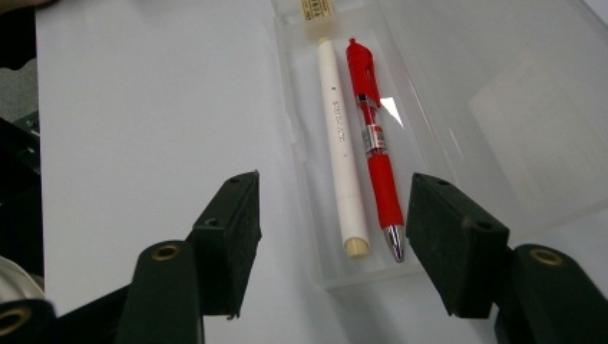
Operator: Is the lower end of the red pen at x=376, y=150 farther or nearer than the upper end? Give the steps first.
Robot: Ends: lower x=398, y=261; upper x=354, y=38
Axis, upper to lower (right, down, forward): (0.06, 0.88, -0.47)
Result: Nearer
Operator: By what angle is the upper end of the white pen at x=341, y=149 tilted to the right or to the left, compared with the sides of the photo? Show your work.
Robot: Ends: upper x=323, y=37; lower x=358, y=256
Result: Left by 9°
